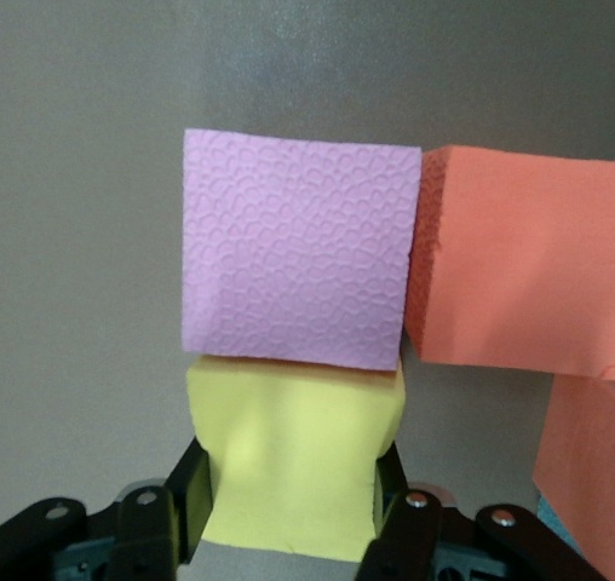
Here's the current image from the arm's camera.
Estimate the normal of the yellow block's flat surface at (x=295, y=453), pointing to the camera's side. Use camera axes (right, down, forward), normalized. x=-0.05, y=0.24, z=-0.97
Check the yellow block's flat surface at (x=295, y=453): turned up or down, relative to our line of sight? Down
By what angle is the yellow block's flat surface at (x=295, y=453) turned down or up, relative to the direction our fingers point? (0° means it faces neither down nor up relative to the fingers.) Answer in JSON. {"direction": "down", "degrees": 9}
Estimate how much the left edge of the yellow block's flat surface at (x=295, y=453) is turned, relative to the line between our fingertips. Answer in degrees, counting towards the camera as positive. -1
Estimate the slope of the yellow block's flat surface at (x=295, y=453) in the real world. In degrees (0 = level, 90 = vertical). 1 deg
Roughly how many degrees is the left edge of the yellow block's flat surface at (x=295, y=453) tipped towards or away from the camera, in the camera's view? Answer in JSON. {"direction": "away", "degrees": 5}
